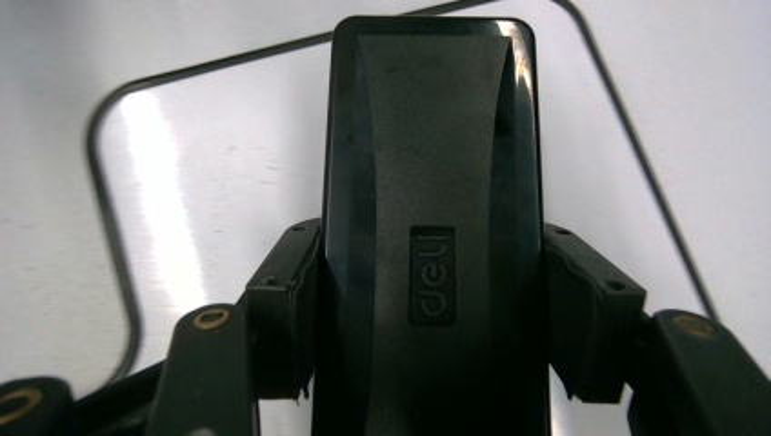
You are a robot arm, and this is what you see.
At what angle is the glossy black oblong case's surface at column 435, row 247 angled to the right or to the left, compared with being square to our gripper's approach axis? to the left by 3°
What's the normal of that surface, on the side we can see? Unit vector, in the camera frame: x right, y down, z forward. (-0.04, -0.17, -0.98)
